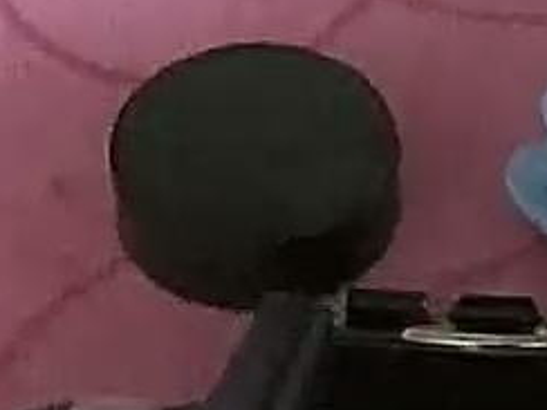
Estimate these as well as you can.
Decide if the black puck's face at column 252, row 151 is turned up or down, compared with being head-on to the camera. up
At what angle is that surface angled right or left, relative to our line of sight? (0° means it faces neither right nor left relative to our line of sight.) left by 4 deg
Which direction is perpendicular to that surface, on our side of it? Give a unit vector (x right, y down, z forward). x=-0.04, y=-0.67, z=-0.74
